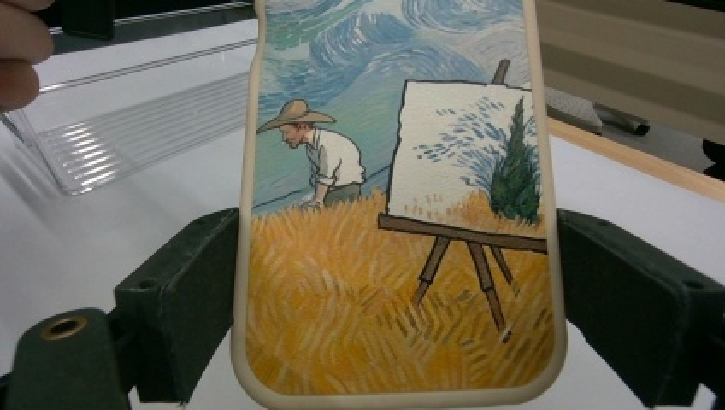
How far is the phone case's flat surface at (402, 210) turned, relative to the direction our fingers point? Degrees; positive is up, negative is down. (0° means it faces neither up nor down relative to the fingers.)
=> 29
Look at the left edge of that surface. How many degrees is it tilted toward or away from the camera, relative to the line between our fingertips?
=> 1° away from the camera
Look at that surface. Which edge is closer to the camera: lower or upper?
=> the lower edge
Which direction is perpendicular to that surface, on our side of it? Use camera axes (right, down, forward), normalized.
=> [-0.01, -0.18, -0.98]
